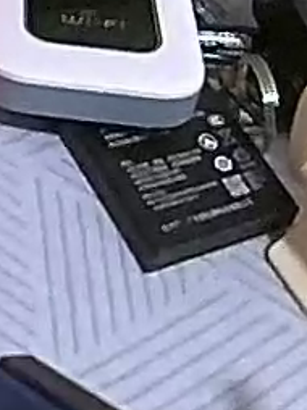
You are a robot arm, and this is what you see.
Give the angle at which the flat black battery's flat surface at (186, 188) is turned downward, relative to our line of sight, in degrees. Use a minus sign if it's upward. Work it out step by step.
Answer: Normal (right, down, forward): (0.28, -0.63, -0.72)
Result: -42
